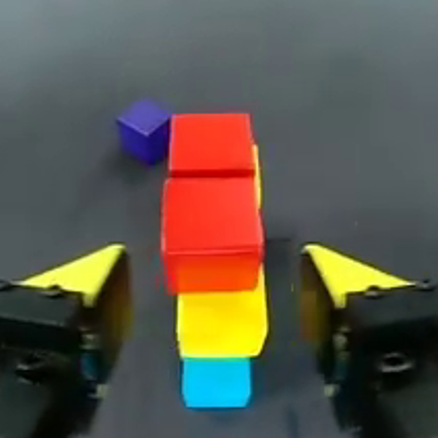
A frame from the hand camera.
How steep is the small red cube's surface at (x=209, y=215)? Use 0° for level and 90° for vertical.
2 degrees
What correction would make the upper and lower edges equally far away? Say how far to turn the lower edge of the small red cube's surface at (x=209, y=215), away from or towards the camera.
turn it away from the camera by 34 degrees
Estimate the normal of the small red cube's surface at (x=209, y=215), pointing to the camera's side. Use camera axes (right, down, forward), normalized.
[0.00, -0.55, -0.83]
